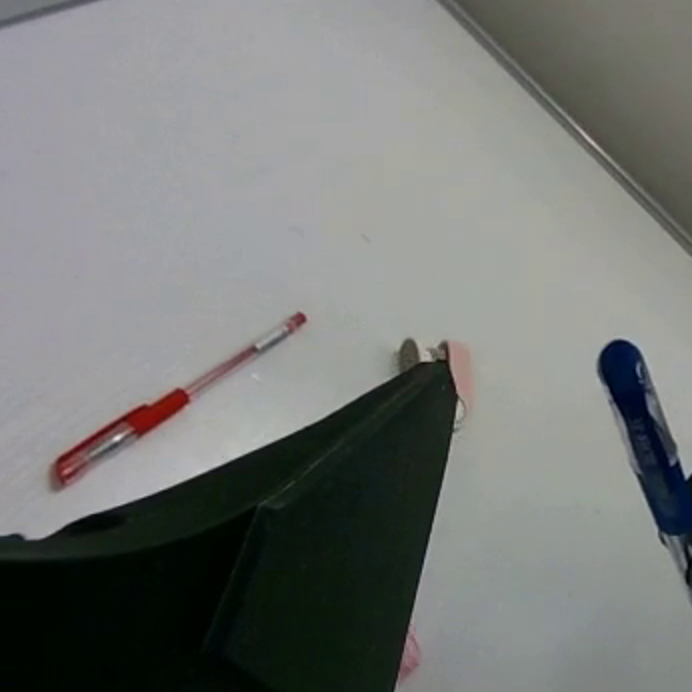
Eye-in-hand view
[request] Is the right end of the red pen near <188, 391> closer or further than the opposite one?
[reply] Further
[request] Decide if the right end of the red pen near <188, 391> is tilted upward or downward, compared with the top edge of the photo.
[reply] Upward
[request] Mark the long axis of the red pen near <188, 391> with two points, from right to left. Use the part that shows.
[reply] <306, 317> and <48, 478>
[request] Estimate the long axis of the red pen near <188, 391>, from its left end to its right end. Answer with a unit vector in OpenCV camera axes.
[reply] (0.64, -0.47, 0.60)
